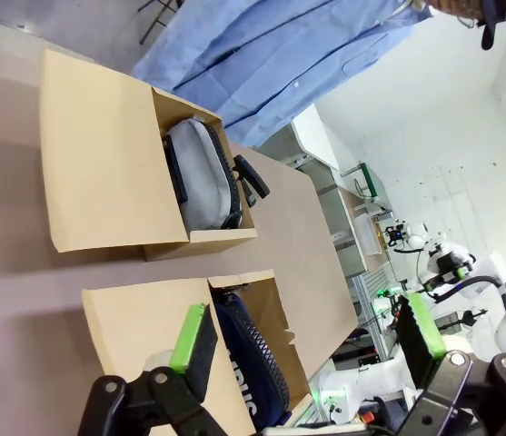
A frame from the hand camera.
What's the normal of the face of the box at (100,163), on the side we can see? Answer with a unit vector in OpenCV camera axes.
x=0.82, y=-0.35, z=-0.45
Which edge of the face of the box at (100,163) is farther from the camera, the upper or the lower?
The upper edge
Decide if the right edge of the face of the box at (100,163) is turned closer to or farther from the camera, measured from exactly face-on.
Farther from the camera
